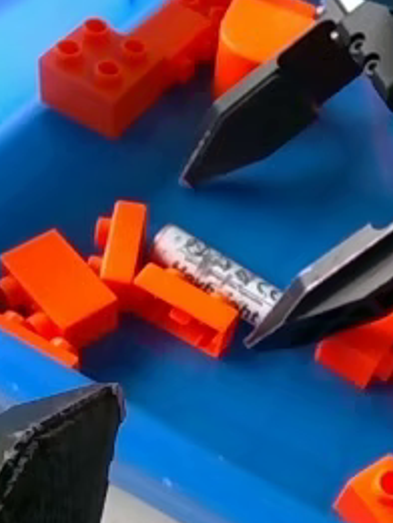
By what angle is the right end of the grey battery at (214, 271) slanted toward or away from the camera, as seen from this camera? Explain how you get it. Ends: right (273, 306); left (155, 236)
Axis, left to right (right, down, forward): x=0.83, y=0.50, z=-0.26
Result: 14 degrees toward the camera
